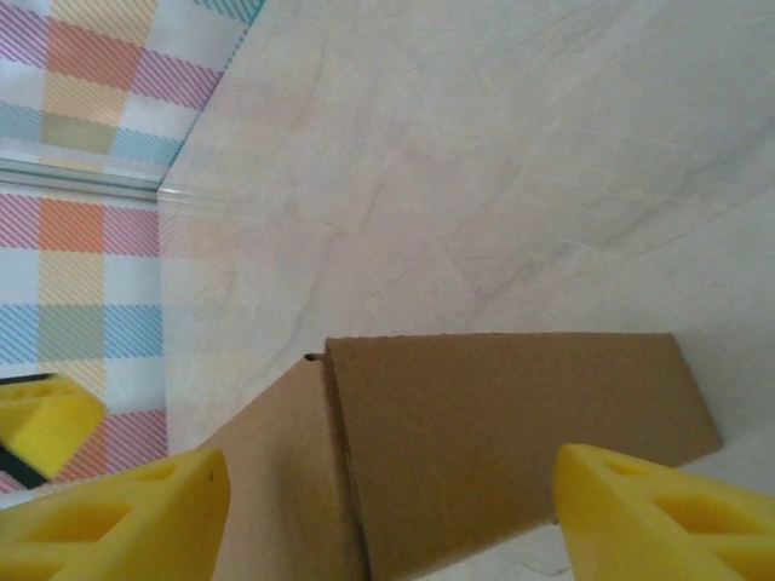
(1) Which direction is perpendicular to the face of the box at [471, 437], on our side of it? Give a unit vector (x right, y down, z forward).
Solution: [0.52, -0.47, -0.72]
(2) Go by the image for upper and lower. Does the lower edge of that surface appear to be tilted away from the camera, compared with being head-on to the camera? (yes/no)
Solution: No
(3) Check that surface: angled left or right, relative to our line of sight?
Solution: Right
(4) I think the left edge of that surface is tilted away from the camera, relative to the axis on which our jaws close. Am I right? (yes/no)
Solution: No
